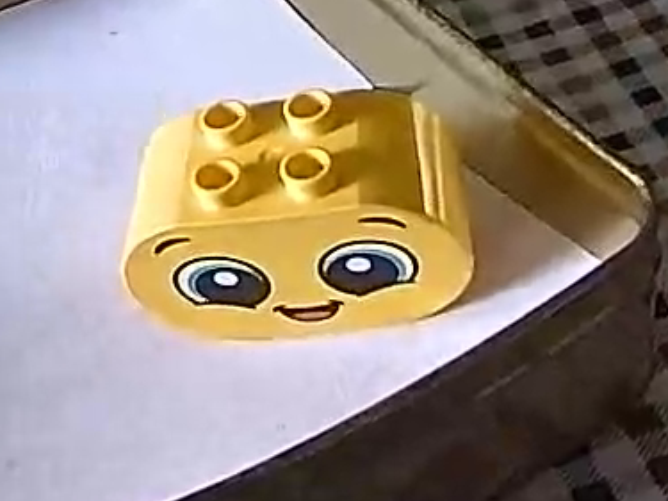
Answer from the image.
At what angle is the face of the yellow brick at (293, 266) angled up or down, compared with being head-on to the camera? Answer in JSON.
{"direction": "down", "degrees": 50}
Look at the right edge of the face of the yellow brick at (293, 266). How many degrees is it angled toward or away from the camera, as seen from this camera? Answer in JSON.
{"direction": "toward", "degrees": 3}
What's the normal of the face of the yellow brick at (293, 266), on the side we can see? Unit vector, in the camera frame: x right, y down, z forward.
(-0.01, 0.76, -0.65)
